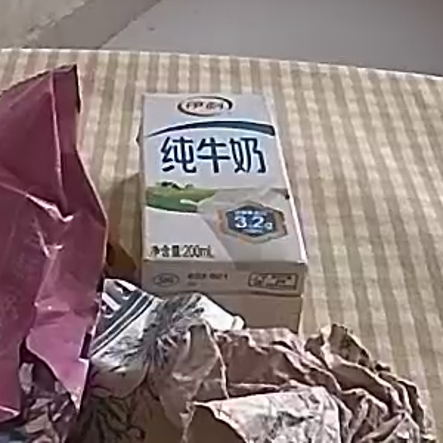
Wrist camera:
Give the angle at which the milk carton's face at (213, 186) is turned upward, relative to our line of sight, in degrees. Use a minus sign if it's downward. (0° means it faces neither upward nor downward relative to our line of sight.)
56

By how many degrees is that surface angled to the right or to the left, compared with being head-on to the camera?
7° right

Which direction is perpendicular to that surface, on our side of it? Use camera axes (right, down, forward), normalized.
x=0.07, y=-0.81, z=-0.59

